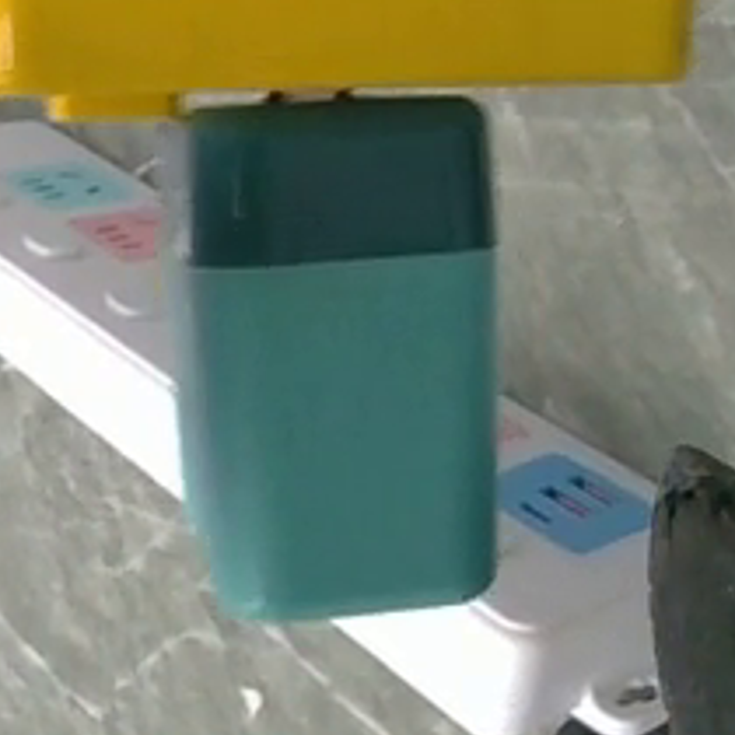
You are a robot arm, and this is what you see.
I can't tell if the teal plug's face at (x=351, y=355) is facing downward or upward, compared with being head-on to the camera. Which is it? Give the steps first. Normal (right, down, forward): (0.16, 0.19, -0.97)
Result: Downward
